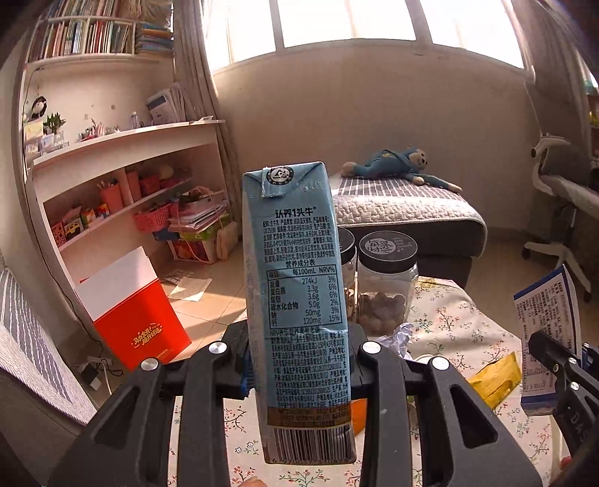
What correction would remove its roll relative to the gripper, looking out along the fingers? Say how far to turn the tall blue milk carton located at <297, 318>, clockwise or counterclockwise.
turn it 6 degrees CW
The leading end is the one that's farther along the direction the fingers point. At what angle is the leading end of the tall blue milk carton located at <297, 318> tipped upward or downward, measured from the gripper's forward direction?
58 degrees up
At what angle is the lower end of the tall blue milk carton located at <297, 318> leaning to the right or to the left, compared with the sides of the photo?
5 degrees right
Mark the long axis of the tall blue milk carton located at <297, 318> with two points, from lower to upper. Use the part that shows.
<310, 468> and <284, 163>
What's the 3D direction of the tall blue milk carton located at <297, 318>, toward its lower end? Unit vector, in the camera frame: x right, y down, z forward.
(0.09, 0.95, -0.30)
